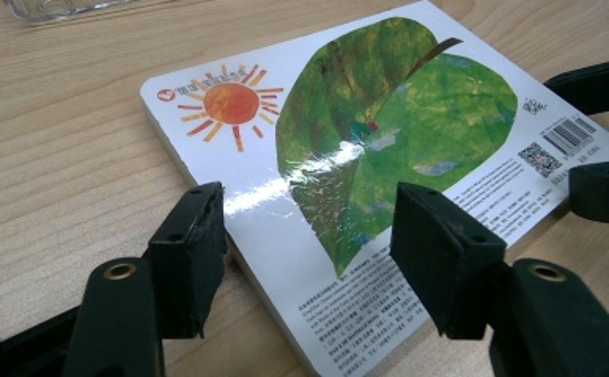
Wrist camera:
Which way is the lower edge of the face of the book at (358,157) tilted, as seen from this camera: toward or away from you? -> toward me
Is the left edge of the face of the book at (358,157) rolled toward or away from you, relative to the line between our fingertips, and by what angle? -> 7 deg toward me
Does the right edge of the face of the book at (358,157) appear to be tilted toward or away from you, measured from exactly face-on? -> away from me
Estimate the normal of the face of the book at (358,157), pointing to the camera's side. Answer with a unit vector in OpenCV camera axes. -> x=0.19, y=-0.51, z=-0.84
